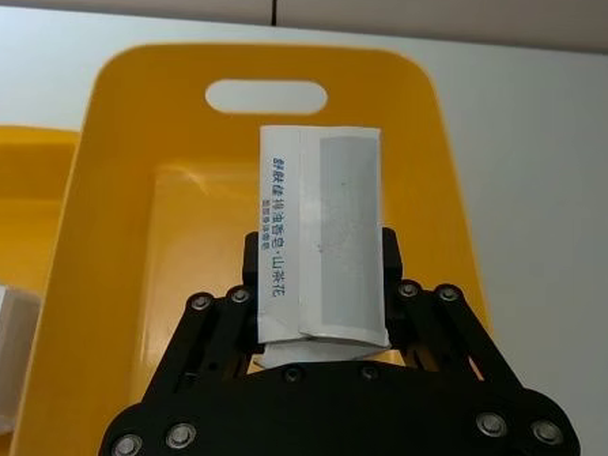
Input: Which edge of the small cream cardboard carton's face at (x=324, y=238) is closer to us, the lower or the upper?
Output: The lower edge.
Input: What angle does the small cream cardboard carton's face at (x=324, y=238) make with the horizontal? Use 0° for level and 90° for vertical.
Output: 16 deg.
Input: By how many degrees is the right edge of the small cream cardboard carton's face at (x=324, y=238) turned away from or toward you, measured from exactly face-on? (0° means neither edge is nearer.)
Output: Toward me by 2 deg.
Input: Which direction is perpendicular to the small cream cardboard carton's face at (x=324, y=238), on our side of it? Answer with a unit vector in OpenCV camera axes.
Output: (-0.07, -0.25, -0.97)
